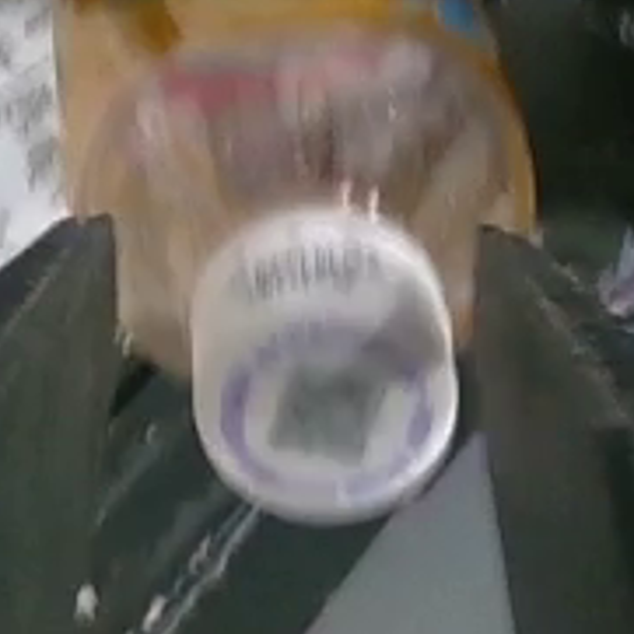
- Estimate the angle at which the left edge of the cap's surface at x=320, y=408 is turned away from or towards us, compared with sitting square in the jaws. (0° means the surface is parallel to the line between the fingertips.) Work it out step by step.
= Normal (right, down, forward): [0.08, 0.52, -0.85]
Line between the fingertips: [1.00, 0.00, 0.00]
Result: Towards by 4 degrees.
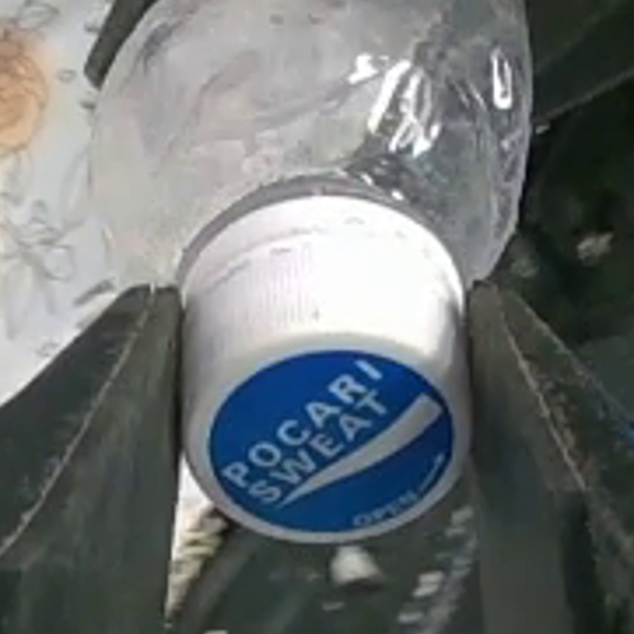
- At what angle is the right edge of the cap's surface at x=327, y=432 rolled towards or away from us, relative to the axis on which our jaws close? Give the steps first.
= Normal (right, down, forward): [0.08, 0.58, -0.81]
Line between the fingertips: [1.00, 0.01, -0.02]
Result: Away by 6 degrees.
